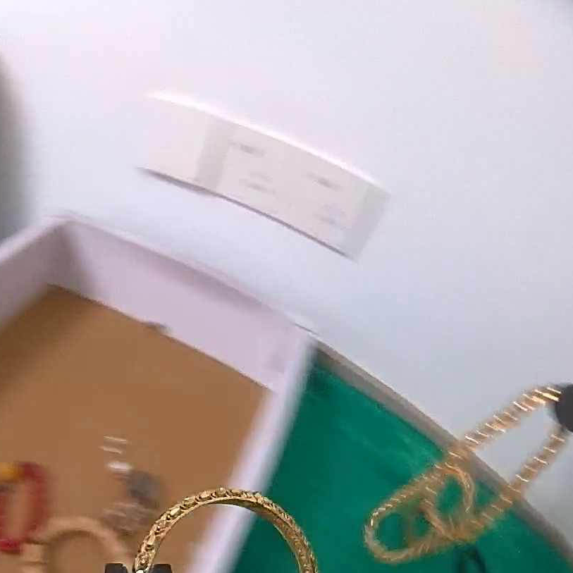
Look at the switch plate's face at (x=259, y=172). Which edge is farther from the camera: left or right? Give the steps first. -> Normal (right, down, forward): x=-0.20, y=0.40, z=-0.89
Result: The left edge.
